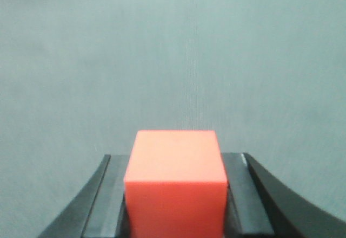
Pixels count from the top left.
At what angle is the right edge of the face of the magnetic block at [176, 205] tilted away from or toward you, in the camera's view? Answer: Away from me by 2°
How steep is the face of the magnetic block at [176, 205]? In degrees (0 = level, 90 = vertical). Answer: 68°
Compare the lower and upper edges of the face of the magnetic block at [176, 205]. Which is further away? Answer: The lower edge
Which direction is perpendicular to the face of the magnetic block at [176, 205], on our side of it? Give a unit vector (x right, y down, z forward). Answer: (0.02, 0.40, -0.92)
